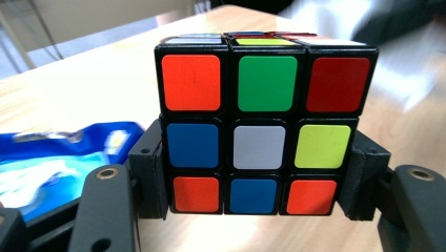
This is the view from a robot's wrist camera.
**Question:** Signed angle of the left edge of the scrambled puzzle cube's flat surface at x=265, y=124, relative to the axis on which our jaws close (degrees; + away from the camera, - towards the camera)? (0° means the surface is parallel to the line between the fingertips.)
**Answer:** 2

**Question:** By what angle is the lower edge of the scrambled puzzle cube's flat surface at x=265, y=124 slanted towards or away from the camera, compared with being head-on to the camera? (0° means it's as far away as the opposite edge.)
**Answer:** Away by 23°.

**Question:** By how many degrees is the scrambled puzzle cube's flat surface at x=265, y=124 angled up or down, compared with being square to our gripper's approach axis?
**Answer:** Down by 6°.

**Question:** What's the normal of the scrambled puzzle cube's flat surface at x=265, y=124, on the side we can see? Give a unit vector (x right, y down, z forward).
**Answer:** [-0.03, 0.40, -0.92]

